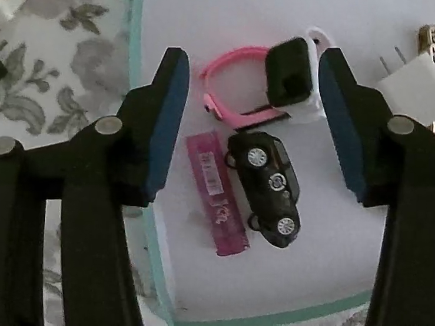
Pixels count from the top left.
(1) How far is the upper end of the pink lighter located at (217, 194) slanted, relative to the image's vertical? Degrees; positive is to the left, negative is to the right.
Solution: 18
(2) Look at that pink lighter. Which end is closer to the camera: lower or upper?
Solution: upper
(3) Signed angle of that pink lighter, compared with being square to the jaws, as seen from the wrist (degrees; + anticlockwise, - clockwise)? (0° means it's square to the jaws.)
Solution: 20
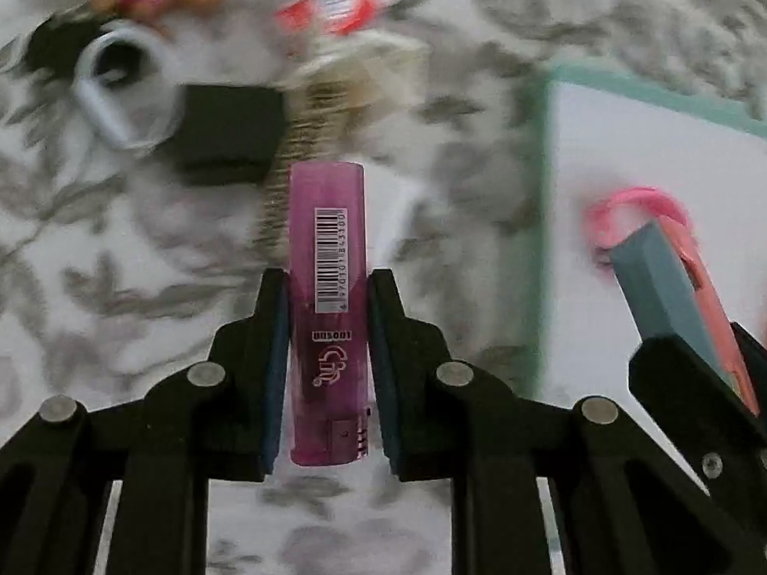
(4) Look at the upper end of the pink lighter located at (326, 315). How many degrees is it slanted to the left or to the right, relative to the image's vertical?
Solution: left by 1 degree
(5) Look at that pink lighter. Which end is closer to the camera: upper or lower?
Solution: upper
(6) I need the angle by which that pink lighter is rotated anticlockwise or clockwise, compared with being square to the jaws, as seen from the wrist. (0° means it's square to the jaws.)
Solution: anticlockwise by 1 degree
